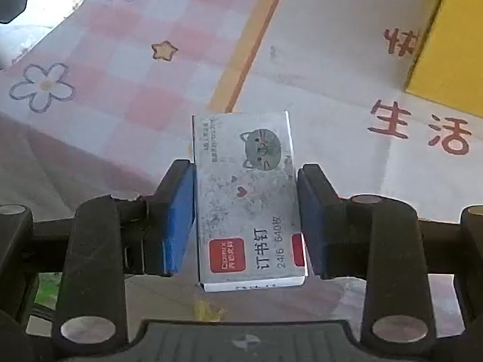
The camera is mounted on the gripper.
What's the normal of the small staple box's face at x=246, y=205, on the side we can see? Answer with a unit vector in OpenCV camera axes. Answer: [0.04, -0.47, -0.88]
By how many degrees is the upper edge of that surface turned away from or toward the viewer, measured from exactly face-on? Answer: Away from the viewer by 25°
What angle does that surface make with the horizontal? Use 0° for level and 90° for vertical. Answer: 0°
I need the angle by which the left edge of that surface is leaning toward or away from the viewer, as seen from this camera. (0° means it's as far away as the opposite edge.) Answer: Toward the viewer by 3°
